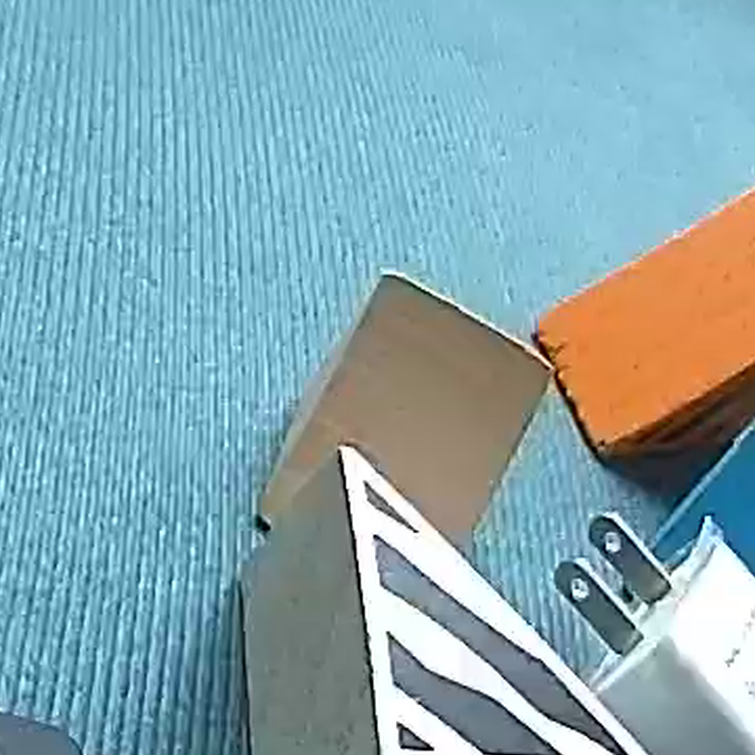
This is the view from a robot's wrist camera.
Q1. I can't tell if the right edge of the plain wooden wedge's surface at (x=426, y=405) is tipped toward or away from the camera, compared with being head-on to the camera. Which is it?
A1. away

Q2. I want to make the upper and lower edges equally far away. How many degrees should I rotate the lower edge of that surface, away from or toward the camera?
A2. turn it toward the camera by 2°

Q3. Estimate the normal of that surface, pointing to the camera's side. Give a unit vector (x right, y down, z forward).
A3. [0.20, 0.02, -0.98]

